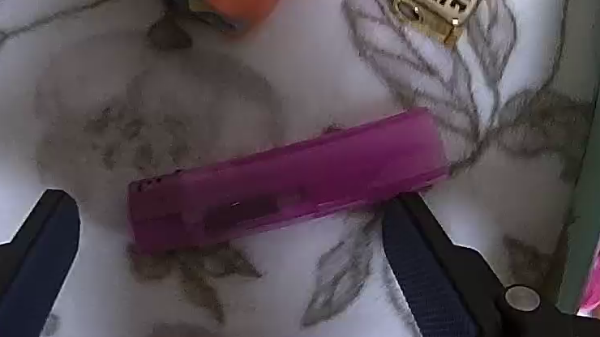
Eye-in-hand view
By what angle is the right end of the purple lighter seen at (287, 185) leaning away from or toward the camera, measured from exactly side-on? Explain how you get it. Ends: right (440, 137); left (130, 224)
Axis, left to right (right, down, forward): x=0.96, y=-0.27, z=-0.01
Result: Toward by 3°
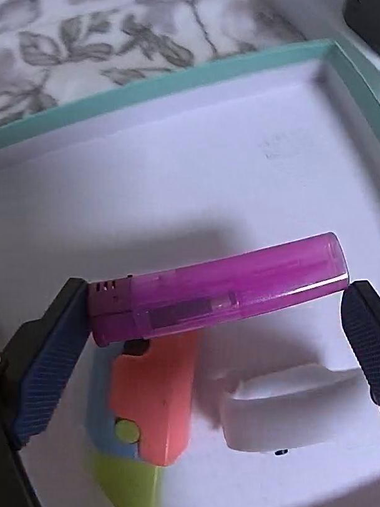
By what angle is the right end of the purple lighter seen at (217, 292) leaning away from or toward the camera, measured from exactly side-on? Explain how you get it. Ends: right (344, 258); left (89, 317)
Axis, left to right (right, down, forward): x=0.98, y=-0.21, z=0.01
Result: Away by 3°
